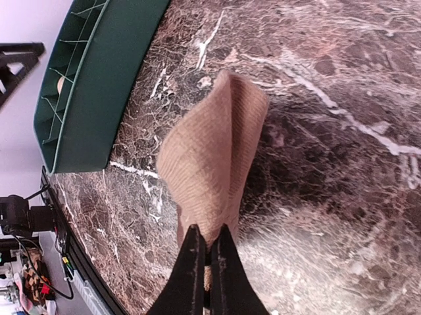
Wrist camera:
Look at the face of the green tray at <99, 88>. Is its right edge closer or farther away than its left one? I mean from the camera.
Farther away
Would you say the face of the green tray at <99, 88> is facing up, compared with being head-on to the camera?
Nope
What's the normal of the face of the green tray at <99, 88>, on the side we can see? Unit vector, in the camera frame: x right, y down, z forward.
[0.78, 0.44, -0.45]
